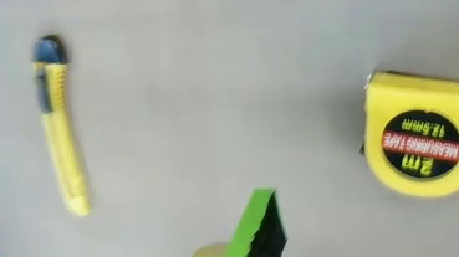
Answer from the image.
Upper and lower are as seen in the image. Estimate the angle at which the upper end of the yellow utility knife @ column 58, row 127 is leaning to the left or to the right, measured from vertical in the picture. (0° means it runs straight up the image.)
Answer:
to the left by 12°
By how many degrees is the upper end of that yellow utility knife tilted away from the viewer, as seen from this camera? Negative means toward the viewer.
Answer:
-23
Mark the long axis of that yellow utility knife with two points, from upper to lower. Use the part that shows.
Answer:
column 43, row 36 and column 81, row 215
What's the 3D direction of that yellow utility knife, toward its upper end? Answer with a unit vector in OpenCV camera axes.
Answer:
(-0.07, -0.91, -0.42)
